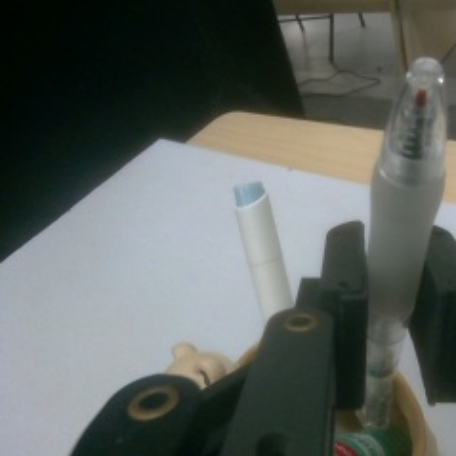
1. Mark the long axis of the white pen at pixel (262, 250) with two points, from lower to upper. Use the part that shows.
(279, 318) and (246, 183)
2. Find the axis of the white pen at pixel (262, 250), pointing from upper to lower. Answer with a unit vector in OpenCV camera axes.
[0.23, 0.97, 0.06]
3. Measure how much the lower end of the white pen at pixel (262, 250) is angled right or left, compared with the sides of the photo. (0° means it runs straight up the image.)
Right by 13 deg
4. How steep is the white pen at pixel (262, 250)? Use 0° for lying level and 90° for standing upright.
53 deg
